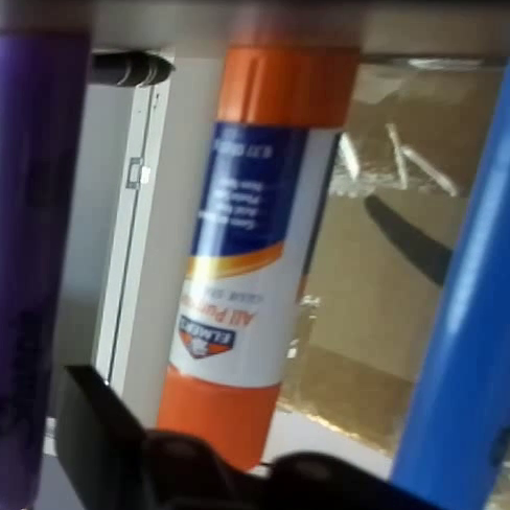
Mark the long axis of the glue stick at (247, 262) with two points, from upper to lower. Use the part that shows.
(294, 47) and (204, 460)
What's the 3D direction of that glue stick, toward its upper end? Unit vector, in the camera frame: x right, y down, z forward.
(0.17, -0.96, -0.21)
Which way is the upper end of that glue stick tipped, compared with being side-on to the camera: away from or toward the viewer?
toward
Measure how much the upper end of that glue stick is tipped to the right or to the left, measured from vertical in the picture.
right by 12 deg
